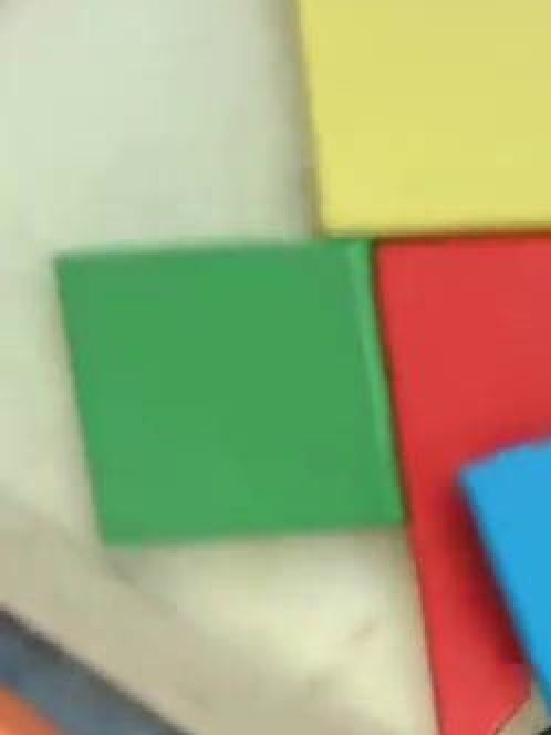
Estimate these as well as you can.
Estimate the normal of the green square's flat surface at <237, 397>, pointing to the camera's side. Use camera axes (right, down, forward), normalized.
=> x=-0.29, y=-0.02, z=-0.96
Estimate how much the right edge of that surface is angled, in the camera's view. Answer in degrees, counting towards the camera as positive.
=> 18
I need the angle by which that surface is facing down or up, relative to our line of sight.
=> 0°.
